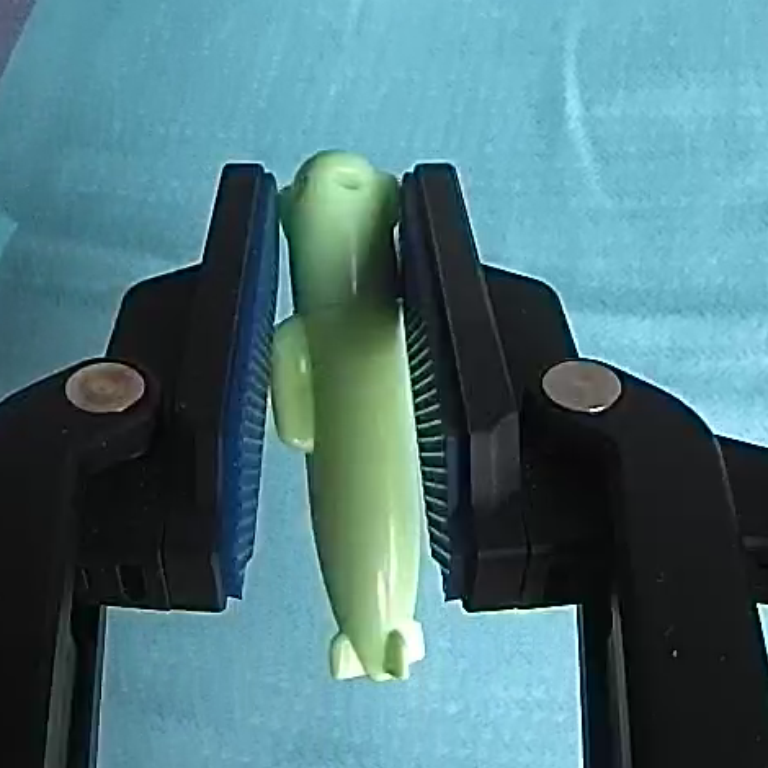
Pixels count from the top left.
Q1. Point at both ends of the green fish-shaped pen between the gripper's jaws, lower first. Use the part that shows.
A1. column 378, row 682 and column 329, row 151

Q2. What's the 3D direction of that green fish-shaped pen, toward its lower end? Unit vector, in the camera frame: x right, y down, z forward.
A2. (0.09, 0.99, 0.10)

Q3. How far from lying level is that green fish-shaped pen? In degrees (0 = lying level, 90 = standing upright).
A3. 20 deg

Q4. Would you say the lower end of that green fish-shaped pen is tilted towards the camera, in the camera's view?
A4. No

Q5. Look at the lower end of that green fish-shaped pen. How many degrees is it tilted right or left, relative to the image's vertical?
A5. 5 deg right

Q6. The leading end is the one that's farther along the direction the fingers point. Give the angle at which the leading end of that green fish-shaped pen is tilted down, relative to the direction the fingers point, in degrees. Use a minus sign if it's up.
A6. -55

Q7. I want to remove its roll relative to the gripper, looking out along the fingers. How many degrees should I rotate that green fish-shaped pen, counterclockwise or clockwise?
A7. Turn it 6 deg clockwise

